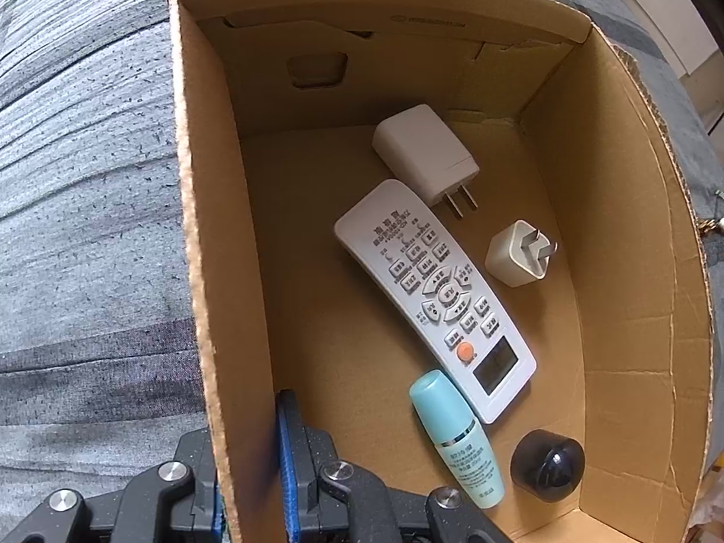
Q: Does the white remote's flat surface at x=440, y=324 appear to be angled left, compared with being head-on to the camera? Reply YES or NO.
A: NO
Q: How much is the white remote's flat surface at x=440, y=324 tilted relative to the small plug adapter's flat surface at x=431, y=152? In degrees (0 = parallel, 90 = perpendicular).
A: 6°
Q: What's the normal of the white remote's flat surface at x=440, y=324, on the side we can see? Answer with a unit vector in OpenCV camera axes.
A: (0.25, -0.14, -0.96)
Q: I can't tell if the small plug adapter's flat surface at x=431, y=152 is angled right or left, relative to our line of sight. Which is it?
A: right
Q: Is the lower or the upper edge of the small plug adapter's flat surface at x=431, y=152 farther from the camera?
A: upper
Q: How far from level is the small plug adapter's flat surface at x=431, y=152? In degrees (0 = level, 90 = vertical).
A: 1°
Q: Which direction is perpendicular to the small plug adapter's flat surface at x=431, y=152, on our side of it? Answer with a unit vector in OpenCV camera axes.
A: (0.15, -0.19, -0.97)
